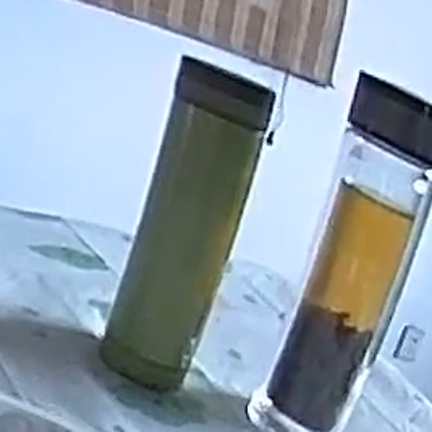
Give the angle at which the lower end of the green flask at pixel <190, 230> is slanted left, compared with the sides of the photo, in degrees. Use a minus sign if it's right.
17
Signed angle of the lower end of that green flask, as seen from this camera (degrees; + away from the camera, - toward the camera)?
11
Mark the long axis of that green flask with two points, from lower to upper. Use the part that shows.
<137, 385> and <233, 72>
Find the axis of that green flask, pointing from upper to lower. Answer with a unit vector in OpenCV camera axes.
x=-0.34, y=0.93, z=0.16
